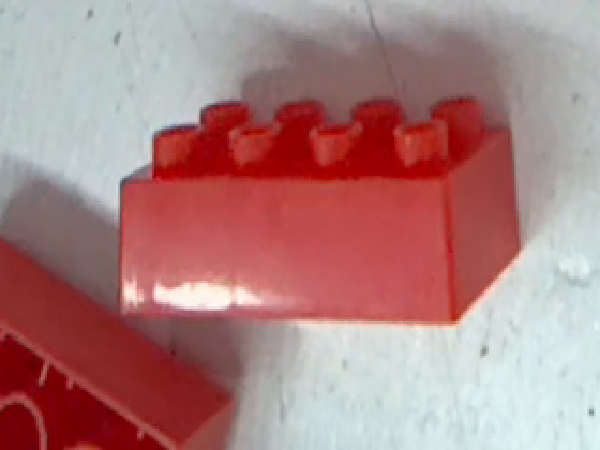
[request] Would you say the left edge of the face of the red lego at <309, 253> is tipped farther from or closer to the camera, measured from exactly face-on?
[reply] farther
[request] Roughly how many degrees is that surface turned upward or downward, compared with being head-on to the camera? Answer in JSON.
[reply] {"direction": "down", "degrees": 16}
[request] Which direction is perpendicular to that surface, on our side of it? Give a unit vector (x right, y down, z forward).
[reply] x=-0.47, y=0.24, z=-0.85
